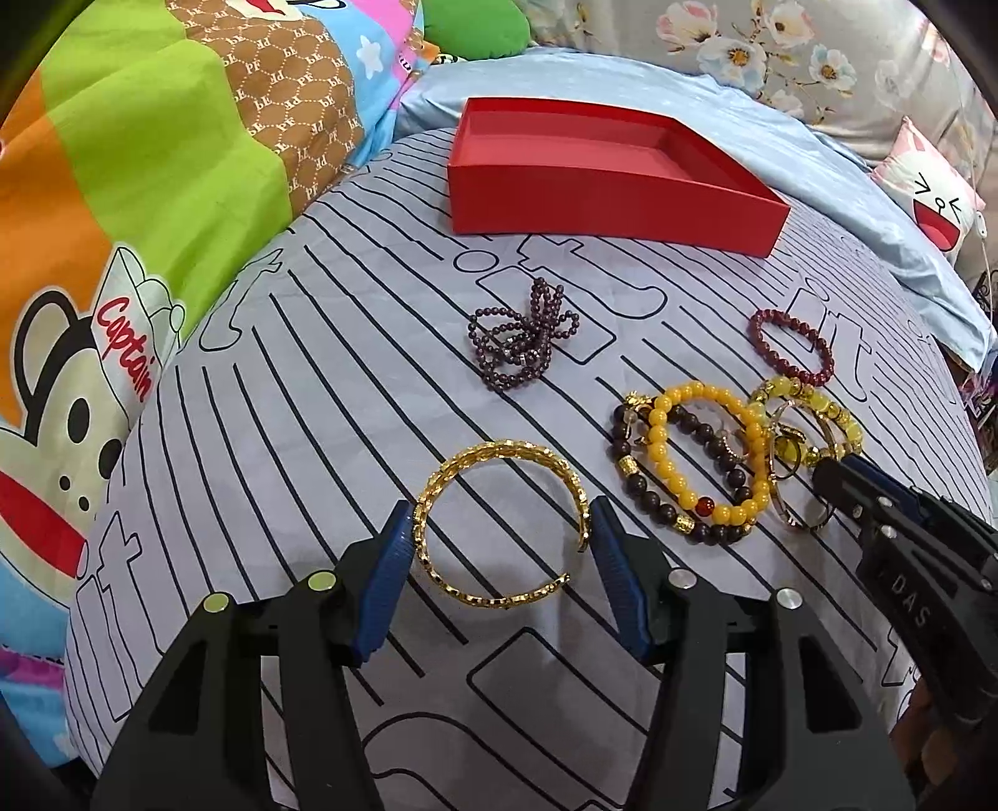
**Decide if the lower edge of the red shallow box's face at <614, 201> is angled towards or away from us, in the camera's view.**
away from us

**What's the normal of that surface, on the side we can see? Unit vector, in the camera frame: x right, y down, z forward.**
x=-0.02, y=0.85, z=-0.52

